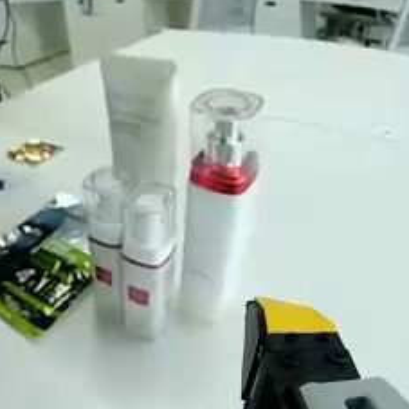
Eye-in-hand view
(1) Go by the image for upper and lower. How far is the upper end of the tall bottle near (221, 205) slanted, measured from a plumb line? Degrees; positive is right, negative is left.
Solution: -2
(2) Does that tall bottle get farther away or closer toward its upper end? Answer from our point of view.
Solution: Closer
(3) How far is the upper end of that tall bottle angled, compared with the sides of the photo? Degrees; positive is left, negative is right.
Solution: -5
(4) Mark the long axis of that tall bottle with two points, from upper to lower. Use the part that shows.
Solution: (224, 90) and (205, 319)
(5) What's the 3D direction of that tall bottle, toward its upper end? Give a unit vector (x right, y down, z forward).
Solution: [0.03, -0.86, -0.51]
